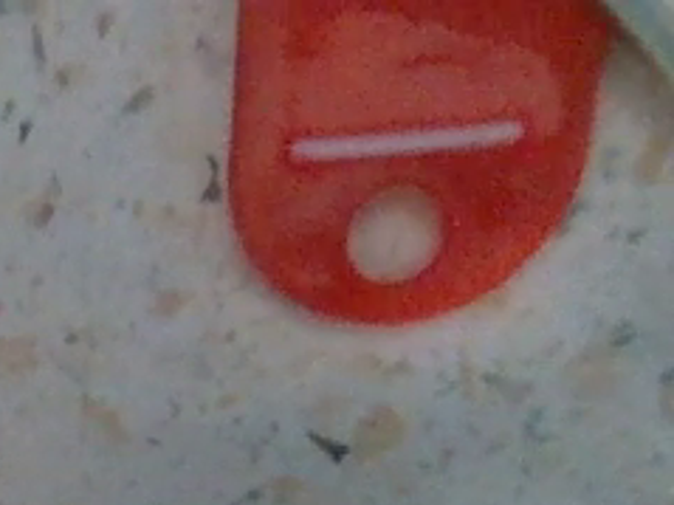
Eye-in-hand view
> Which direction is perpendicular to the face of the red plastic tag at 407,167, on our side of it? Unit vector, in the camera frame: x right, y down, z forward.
(0.08, -0.17, -0.98)
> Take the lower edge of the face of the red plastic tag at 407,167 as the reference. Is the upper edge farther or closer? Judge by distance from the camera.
farther
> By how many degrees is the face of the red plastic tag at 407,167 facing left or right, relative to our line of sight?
right by 7°
